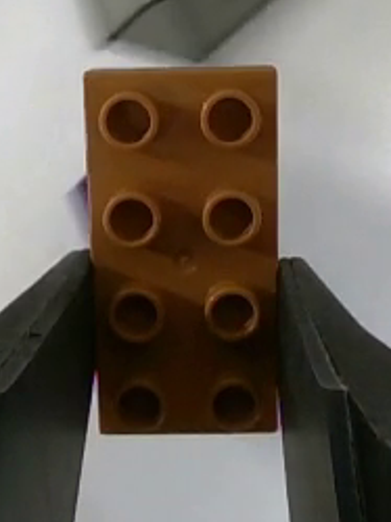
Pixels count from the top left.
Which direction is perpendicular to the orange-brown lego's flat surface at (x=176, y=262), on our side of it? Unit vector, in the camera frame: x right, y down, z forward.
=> [-0.09, 0.20, -0.98]
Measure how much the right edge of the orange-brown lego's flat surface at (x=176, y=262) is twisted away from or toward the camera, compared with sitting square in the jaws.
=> 3 degrees toward
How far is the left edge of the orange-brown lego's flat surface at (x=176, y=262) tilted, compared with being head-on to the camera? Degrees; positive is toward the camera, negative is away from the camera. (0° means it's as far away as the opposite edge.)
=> -6
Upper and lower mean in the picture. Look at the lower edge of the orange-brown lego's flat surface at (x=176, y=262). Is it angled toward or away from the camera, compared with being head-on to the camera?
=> away
